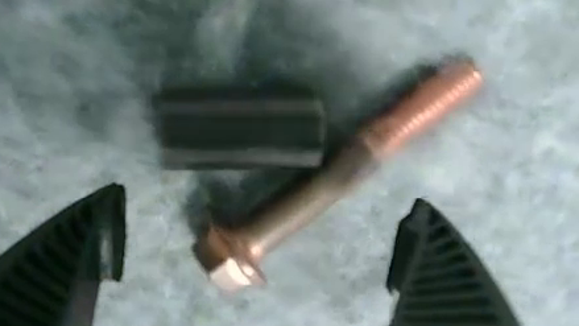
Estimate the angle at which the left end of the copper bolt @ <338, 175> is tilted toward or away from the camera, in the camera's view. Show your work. Ends: left <211, 278>; right <474, 64>
Axis, right to left (right, down, forward): x=-0.77, y=0.64, z=-0.04
Result: Toward by 5°
